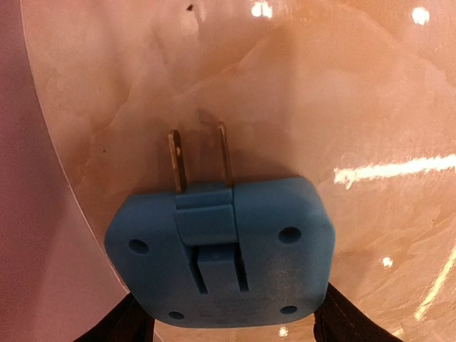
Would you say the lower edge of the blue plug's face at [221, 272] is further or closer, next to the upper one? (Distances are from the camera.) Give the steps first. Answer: Normal (right, down, forward): (-0.04, 0.44, -0.90)
Result: Further
